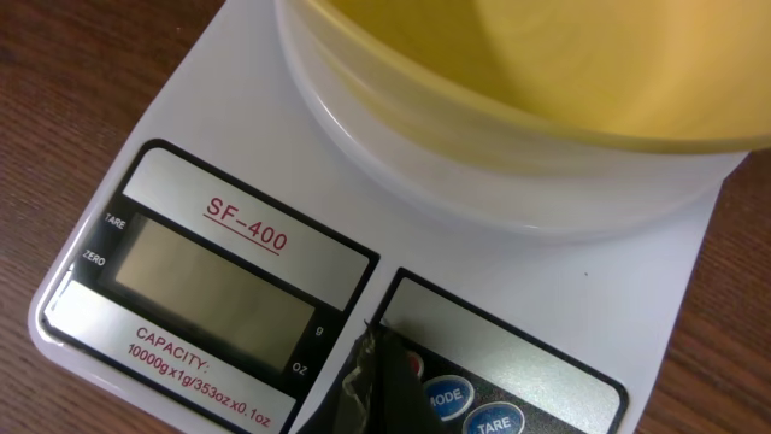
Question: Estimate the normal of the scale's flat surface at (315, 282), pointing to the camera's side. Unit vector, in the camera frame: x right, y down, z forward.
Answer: [0.03, -0.10, -0.99]

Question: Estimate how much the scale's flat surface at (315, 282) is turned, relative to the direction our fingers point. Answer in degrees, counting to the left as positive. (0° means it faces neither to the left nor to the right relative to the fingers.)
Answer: -2

